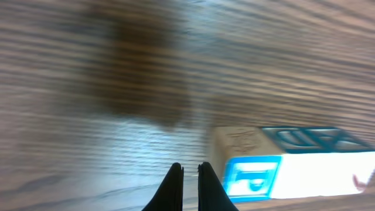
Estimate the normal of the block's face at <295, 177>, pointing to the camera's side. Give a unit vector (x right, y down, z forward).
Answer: (0.15, 0.36, -0.92)
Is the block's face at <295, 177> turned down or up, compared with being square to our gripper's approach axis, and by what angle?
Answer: 5° up
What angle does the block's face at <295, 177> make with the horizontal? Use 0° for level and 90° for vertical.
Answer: 1°
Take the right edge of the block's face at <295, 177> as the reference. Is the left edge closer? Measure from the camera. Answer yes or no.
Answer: yes
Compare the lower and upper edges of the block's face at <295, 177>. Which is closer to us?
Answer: upper
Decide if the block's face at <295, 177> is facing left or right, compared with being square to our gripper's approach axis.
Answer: right
